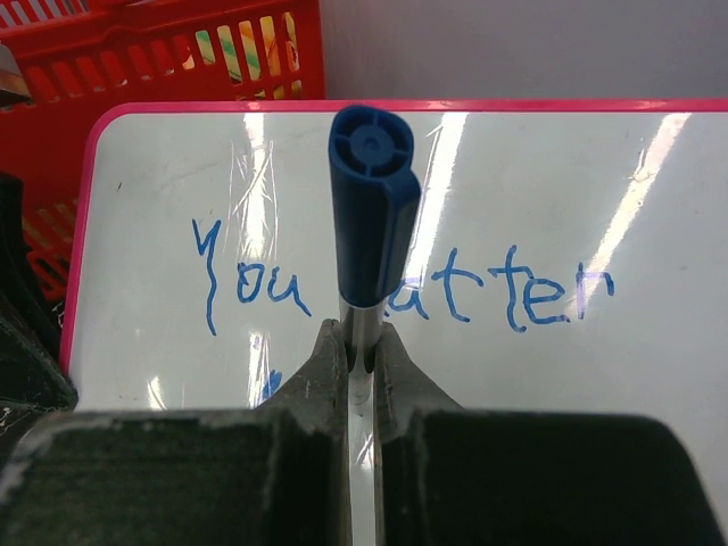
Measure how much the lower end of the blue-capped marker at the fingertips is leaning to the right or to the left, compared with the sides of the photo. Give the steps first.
Ends: lower (358, 403); upper (380, 106)
Result: to the left by 4 degrees
